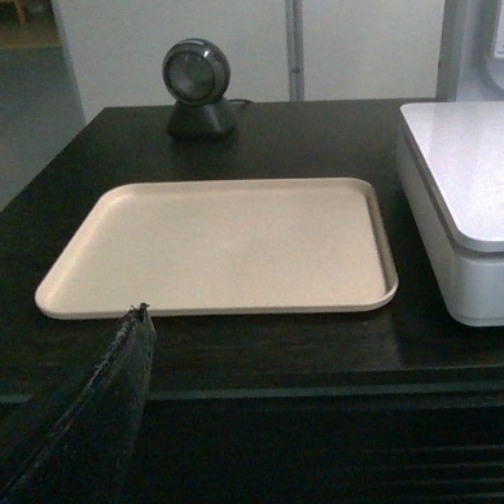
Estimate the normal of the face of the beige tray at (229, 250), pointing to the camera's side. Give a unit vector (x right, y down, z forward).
[-0.10, -0.82, -0.56]
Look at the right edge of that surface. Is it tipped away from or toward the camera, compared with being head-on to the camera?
toward
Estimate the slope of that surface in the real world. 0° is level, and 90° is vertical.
0°
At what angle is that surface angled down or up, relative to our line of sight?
56° up
